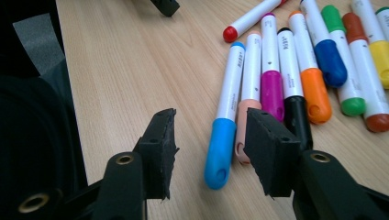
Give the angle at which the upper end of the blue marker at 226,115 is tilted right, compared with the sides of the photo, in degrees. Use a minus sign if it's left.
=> 10
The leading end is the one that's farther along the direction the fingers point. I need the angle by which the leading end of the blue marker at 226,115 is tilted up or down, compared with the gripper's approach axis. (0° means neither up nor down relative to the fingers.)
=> up by 39°
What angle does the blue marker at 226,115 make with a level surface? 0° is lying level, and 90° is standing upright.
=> 2°
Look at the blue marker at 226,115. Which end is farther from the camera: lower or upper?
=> upper
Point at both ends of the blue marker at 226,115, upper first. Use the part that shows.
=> 238,42 and 213,189
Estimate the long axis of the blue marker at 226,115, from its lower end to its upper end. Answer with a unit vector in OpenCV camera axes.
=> [0.23, -0.82, 0.53]
